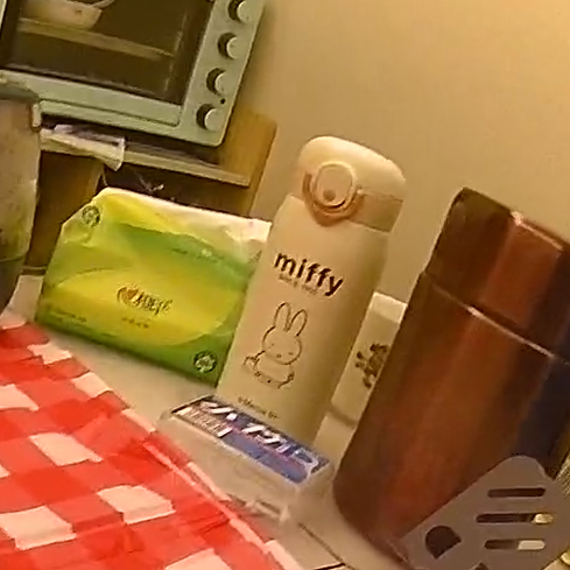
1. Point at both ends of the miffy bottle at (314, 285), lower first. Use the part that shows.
(264, 425) and (360, 145)
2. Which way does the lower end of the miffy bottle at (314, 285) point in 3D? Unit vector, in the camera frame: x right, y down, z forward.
x=-0.32, y=0.92, z=0.23
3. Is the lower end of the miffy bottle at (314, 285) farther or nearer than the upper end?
farther
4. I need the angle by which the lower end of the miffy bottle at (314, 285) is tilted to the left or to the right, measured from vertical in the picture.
left by 19 degrees
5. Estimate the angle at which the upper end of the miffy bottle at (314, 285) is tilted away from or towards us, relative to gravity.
towards by 1 degree
